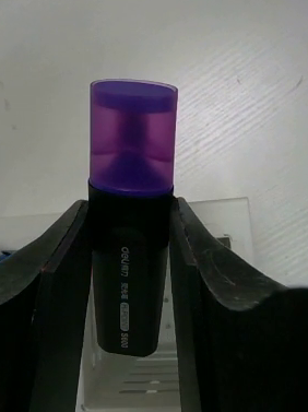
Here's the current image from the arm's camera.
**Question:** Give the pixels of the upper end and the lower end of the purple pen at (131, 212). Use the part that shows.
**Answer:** (134, 80) and (127, 355)

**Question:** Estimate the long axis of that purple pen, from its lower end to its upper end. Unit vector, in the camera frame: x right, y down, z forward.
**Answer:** x=0.04, y=-0.94, z=-0.35

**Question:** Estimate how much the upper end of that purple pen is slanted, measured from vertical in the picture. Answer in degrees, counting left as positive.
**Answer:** -2

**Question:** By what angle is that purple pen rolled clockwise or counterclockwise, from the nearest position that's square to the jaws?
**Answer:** 3 degrees clockwise

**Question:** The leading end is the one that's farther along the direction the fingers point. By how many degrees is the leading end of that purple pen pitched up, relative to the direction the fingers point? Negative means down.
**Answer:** 53

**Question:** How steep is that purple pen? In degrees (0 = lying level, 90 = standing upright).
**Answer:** 21 degrees

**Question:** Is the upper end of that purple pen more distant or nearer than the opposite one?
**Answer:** nearer

